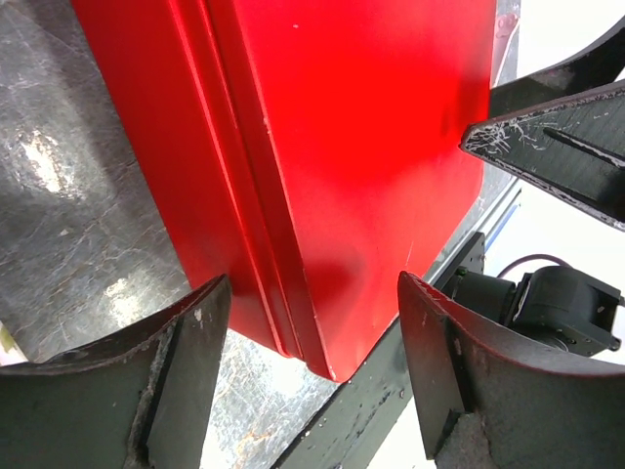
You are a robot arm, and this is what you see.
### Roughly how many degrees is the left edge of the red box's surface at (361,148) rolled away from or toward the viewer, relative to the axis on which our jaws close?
52° toward

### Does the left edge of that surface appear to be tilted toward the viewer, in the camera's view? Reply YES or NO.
YES

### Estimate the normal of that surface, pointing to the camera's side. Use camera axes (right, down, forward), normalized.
[0.77, 0.18, -0.61]

